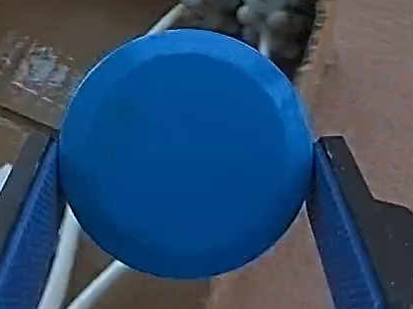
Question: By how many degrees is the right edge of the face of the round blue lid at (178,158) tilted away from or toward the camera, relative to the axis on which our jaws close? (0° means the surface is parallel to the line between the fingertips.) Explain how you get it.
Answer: Normal (right, down, forward): x=-0.01, y=0.08, z=-1.00
Line between the fingertips: x=1.00, y=0.00, z=0.04
Result: Toward by 3°

